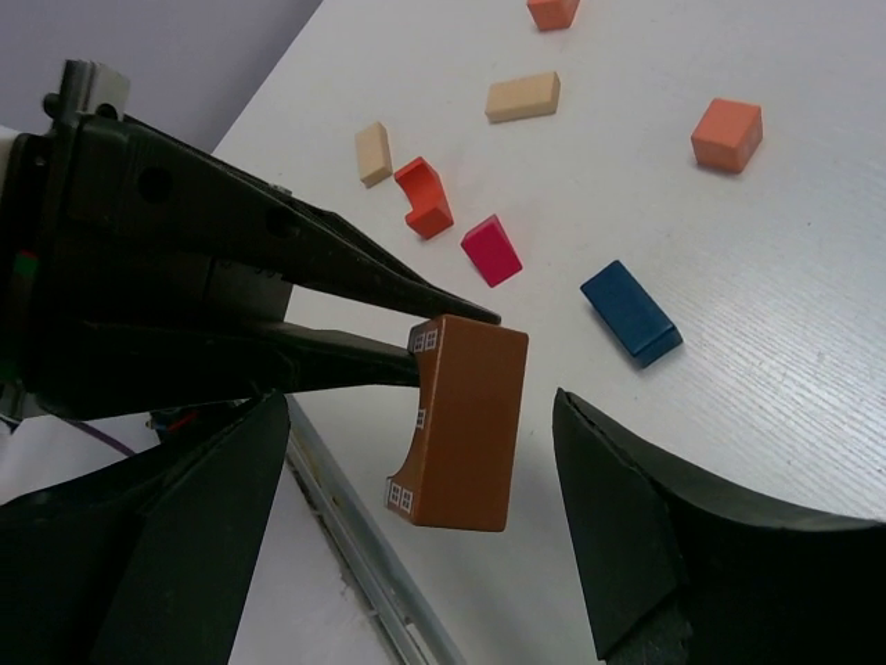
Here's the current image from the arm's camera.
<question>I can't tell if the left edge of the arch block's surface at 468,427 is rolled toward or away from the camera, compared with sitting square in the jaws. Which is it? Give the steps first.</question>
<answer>Normal (right, down, forward): x=0.36, y=-0.12, z=-0.93
Line between the fingertips: x=1.00, y=0.01, z=0.00
Result: Toward.</answer>
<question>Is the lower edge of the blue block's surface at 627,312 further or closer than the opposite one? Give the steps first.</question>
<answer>Normal (right, down, forward): x=-0.50, y=-0.30, z=-0.81
Result: Closer.</answer>
